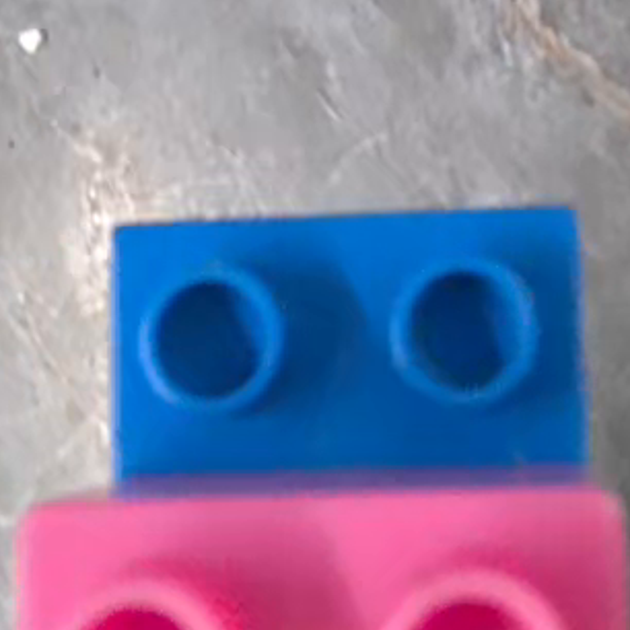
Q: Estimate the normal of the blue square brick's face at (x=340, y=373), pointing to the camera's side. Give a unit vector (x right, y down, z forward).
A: [-0.08, -0.22, -0.97]
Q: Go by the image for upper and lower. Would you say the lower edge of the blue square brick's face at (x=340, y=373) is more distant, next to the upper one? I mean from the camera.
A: No
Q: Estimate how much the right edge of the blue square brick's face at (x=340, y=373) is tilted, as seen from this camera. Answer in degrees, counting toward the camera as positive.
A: 4
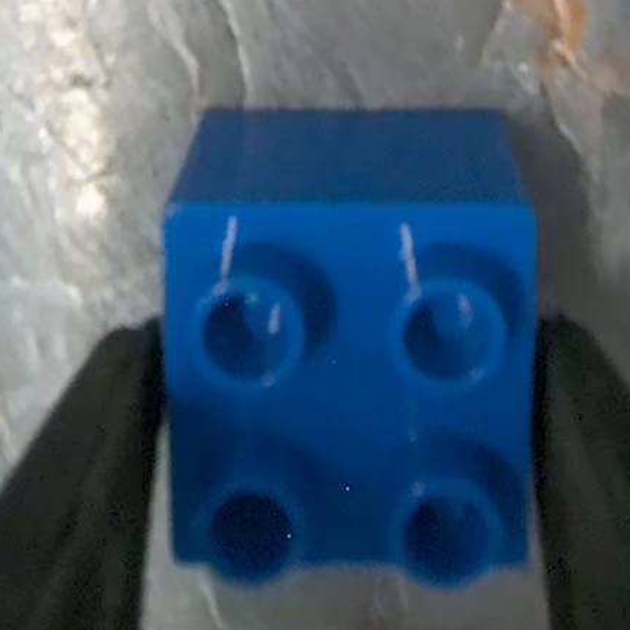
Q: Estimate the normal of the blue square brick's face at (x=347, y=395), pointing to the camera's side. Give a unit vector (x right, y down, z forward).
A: [-0.05, 0.47, -0.88]
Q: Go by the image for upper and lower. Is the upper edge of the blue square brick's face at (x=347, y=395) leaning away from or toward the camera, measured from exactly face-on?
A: Toward the camera
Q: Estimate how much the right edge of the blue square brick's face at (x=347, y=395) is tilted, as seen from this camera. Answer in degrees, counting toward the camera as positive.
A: 1
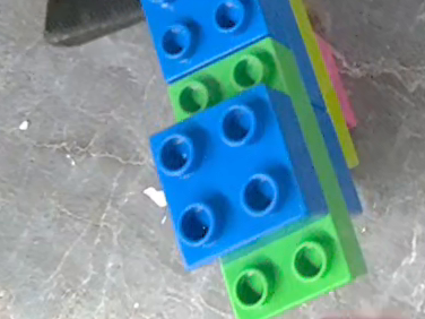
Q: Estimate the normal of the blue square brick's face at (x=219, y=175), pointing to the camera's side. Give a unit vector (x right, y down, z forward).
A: [-0.41, -0.09, -0.91]
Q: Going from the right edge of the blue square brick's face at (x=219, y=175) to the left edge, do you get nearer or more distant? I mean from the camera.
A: More distant
